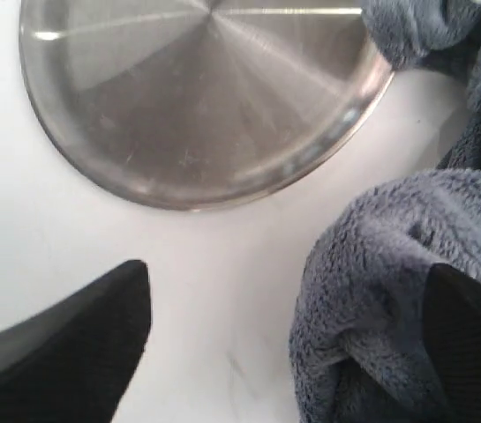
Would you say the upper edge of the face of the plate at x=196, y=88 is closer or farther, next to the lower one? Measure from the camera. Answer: farther
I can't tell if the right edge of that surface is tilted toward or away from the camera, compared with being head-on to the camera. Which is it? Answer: toward
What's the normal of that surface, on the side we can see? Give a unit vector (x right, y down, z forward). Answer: [-0.31, -0.09, -0.94]
